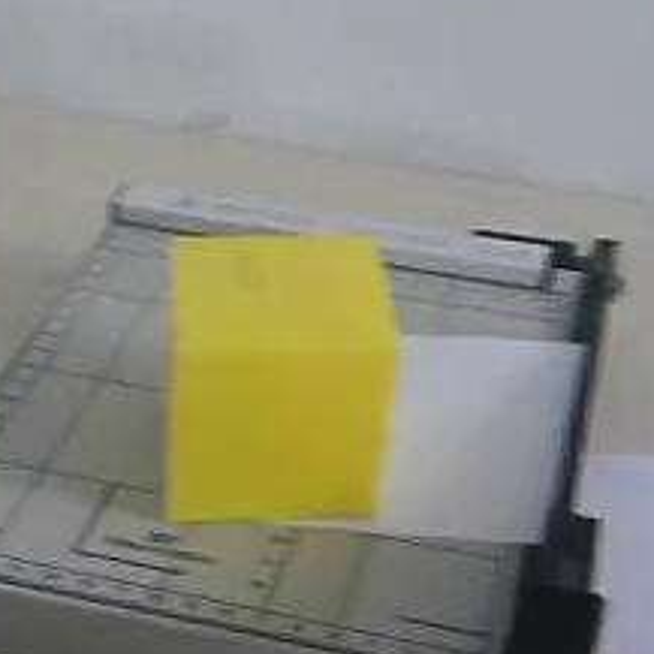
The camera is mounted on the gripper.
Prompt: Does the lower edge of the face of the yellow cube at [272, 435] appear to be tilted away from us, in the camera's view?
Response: yes

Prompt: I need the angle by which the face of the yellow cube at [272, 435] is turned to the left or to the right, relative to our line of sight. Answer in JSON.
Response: {"direction": "right", "degrees": 5}

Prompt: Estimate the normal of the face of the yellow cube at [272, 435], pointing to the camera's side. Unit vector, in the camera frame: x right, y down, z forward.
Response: [0.10, 0.54, -0.83]

